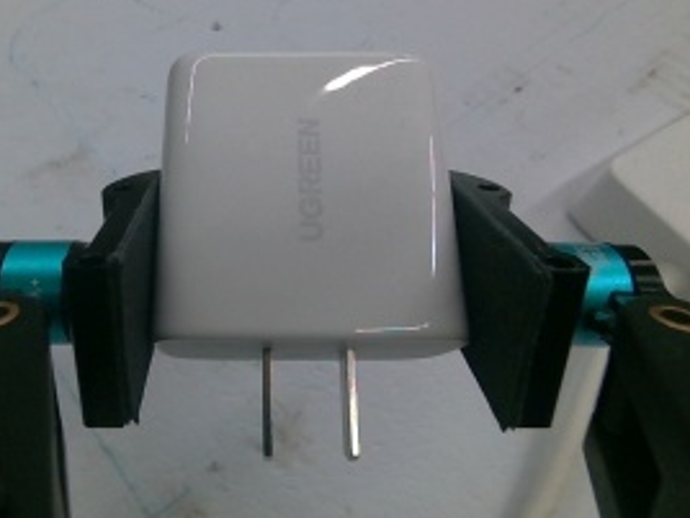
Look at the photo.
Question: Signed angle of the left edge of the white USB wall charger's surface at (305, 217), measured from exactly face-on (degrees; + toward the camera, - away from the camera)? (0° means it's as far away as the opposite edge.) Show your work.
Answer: Normal (right, down, forward): x=0.15, y=-0.24, z=-0.96
Result: 5

